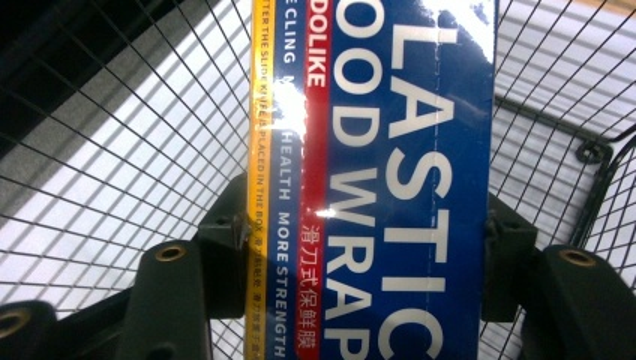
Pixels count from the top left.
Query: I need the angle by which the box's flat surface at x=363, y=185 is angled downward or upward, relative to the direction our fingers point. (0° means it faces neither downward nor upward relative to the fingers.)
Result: Up by 13°.
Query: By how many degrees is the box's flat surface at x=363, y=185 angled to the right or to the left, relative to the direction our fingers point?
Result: Left by 1°.
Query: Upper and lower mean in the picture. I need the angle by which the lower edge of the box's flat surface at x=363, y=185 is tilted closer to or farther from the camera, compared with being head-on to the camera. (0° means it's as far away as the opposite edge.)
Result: Farther by 6°.
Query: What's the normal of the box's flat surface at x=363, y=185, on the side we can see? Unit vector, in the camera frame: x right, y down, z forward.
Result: [-0.01, 0.08, -1.00]
